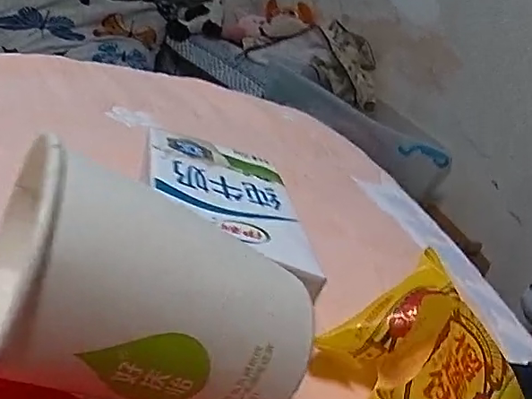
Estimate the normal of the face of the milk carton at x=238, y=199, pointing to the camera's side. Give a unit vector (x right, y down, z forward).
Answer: x=0.36, y=-0.87, z=-0.35
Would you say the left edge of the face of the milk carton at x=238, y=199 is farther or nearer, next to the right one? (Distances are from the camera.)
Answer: Nearer.
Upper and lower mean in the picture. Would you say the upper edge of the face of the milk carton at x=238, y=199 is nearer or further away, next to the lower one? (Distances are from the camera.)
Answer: Further away.
